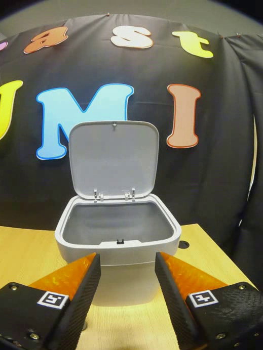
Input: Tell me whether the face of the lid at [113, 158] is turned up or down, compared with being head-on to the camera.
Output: down
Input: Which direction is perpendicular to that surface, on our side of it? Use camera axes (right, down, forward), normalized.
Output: x=0.15, y=0.37, z=-0.92
